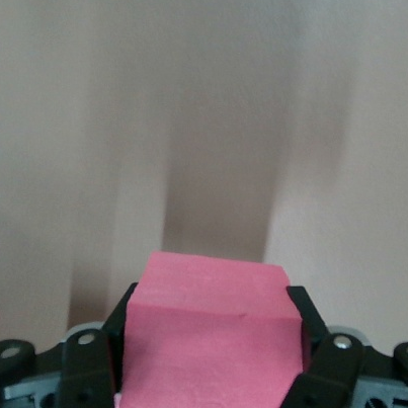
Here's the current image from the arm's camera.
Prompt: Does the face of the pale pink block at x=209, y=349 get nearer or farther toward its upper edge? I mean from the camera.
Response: Nearer.

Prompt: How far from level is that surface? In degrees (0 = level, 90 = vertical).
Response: 10 deg.

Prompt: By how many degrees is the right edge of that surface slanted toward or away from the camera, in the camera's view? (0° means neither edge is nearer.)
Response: Away by 3 deg.

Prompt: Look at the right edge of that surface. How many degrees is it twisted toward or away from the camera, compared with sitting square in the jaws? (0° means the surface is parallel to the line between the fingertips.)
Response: Away by 7 deg.

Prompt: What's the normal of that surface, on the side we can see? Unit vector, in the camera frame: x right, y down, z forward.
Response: [0.02, 0.11, -0.99]

